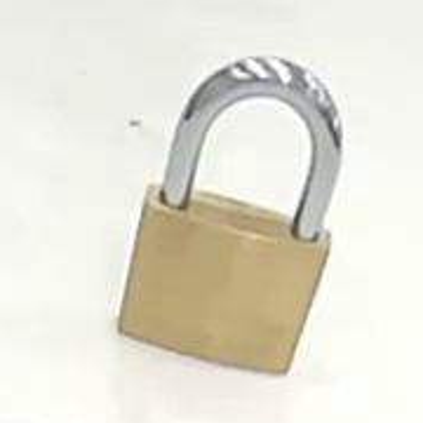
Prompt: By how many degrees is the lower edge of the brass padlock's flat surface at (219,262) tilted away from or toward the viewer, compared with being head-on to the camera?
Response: away from the viewer by 26 degrees

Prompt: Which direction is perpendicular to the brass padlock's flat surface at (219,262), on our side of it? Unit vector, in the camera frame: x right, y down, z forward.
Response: [-0.01, 0.41, -0.91]

